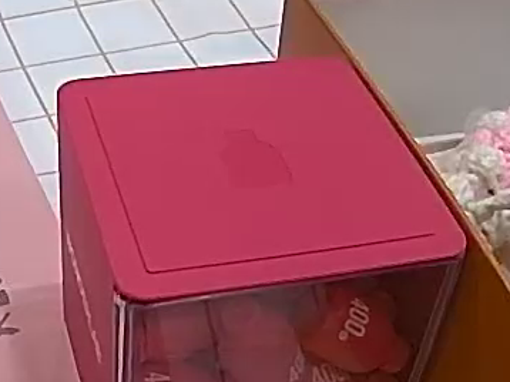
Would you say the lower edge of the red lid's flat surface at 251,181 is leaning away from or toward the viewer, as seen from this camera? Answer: Toward.
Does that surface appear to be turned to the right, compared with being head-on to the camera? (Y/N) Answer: Y
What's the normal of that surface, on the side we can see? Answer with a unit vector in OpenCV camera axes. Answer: (0.11, -0.76, -0.64)
